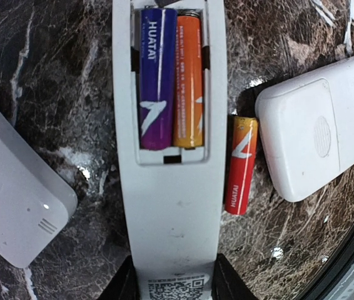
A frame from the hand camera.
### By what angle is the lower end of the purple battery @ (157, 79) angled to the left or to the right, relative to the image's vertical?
Left by 1 deg.

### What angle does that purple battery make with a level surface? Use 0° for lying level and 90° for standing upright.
4 deg.

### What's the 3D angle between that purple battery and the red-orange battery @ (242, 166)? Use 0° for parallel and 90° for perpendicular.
3 deg.

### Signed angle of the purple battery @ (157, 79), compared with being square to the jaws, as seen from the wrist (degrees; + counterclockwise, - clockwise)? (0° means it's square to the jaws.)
-2

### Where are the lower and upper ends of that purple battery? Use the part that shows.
(157, 150) and (159, 8)

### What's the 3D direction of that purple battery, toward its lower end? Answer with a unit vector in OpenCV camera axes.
[-0.03, 0.95, 0.30]

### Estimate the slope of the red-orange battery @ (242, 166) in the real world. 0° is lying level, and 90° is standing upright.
1 deg.

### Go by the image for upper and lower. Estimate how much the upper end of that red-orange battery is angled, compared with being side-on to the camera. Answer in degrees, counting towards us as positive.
18

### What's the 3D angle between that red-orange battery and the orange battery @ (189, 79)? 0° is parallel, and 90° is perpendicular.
1 deg.

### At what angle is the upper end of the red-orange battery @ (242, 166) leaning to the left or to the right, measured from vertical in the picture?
Right by 7 deg.

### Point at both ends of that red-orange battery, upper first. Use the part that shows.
(247, 117) and (235, 214)

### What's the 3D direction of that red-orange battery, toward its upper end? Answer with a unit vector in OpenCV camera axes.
[0.03, -0.97, -0.25]

